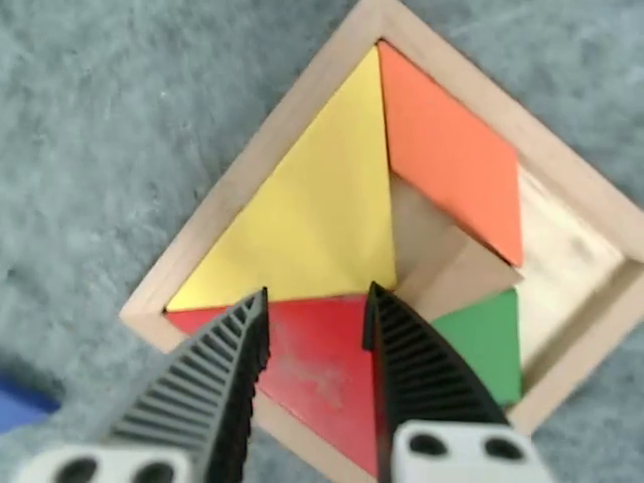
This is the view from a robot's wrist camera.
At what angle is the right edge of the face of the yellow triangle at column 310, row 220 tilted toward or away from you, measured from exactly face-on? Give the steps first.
Normal (right, down, forward): [-0.04, 0.18, -0.98]
Result: Toward me by 4°

